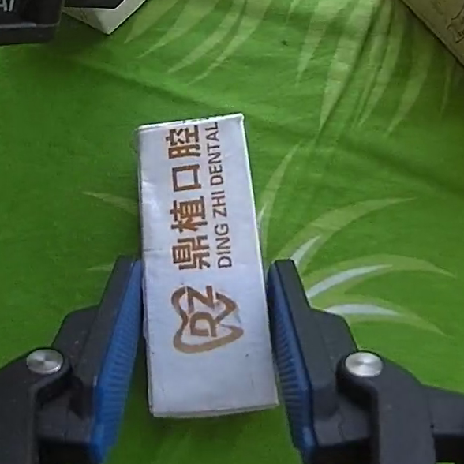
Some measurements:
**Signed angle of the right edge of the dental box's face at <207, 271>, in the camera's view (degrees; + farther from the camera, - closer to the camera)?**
-6

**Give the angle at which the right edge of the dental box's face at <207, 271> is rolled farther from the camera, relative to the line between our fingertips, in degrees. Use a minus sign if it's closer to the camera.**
-6

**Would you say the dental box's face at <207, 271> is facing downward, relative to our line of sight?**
Nope

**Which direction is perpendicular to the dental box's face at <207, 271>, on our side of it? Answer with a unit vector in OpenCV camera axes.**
[-0.05, -0.30, -0.95]

